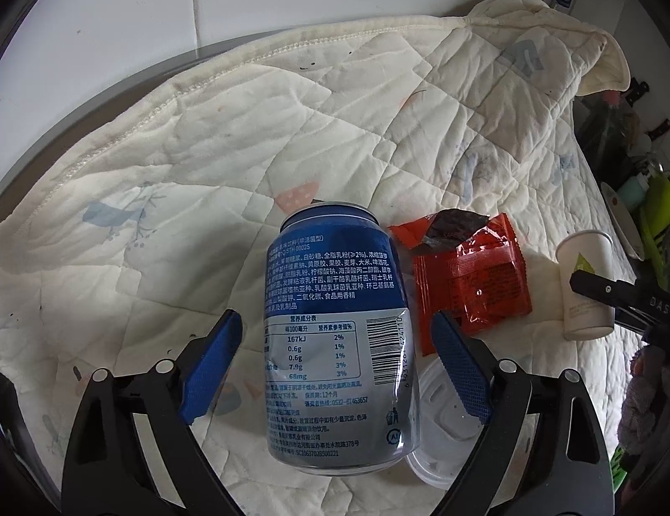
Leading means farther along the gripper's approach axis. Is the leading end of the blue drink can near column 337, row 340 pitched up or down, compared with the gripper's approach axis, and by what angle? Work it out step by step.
Ends: upper column 331, row 201; lower column 345, row 474
Axis, lower to upper (right, down, forward): (-0.04, -0.89, 0.45)
Fingers: (0.00, -0.32, 0.95)
Result: 45° up
